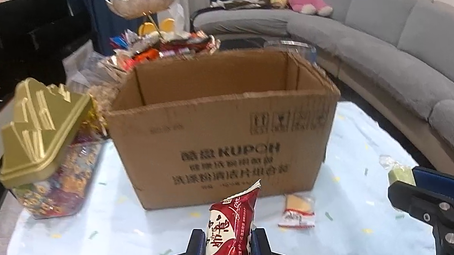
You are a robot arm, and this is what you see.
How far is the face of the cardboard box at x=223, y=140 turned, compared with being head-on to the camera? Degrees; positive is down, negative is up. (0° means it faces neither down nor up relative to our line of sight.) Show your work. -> Normal (right, down, forward): [0.11, 0.57, -0.81]
Result: 38
